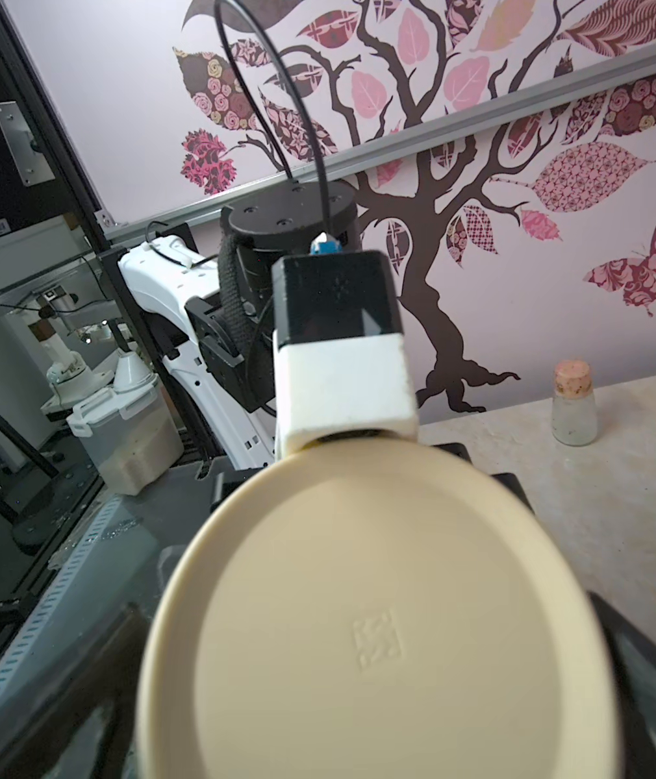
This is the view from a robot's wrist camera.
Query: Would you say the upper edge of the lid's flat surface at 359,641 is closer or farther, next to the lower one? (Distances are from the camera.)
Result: Farther.
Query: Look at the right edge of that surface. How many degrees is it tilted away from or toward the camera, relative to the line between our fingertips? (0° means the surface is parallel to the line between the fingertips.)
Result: 3° toward.
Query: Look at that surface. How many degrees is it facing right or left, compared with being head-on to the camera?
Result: 3° left.
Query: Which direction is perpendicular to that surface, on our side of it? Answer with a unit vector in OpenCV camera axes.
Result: (-0.10, -0.64, -0.76)
